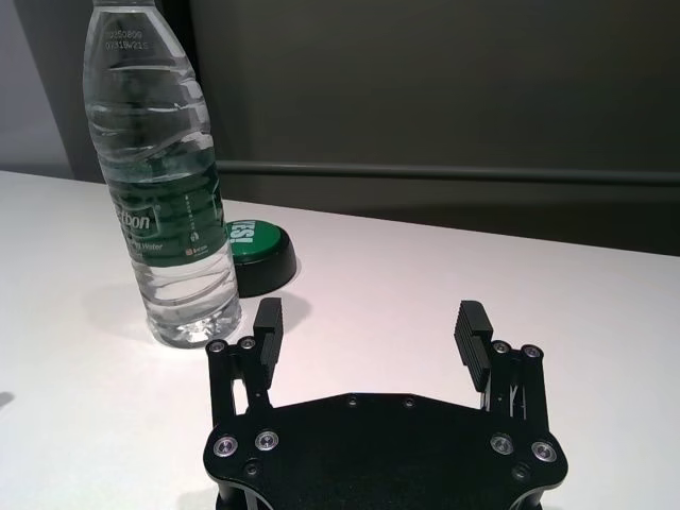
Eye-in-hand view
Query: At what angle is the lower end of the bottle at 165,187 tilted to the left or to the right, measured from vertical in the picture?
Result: 13° right
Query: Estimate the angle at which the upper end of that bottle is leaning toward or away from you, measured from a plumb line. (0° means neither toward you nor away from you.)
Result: 2° away
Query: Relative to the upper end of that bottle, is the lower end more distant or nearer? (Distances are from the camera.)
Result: More distant
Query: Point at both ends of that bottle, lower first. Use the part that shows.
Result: 203,344 and 120,0
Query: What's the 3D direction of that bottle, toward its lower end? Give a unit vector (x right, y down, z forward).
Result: (0.03, 0.88, 0.48)
